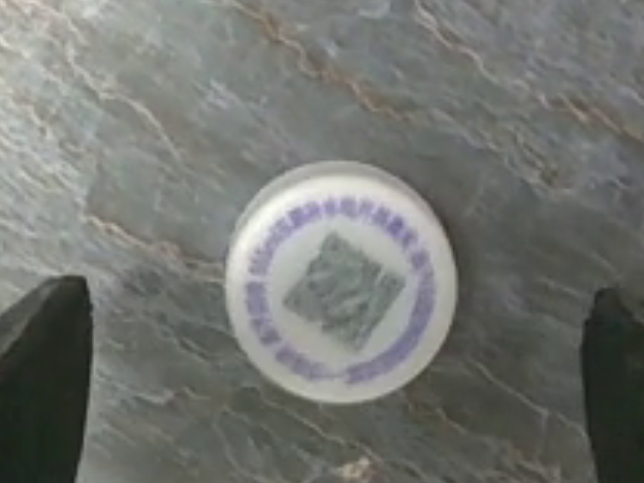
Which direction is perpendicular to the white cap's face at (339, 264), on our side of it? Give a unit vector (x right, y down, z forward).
x=0.01, y=0.40, z=-0.92
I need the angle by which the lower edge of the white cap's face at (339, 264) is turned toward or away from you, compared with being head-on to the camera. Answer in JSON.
{"direction": "away", "degrees": 25}
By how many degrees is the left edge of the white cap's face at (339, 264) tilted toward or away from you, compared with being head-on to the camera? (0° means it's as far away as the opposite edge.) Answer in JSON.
{"direction": "toward", "degrees": 1}
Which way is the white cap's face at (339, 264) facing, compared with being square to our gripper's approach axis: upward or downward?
up
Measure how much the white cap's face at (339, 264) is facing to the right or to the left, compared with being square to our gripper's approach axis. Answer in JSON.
{"direction": "right", "degrees": 2}
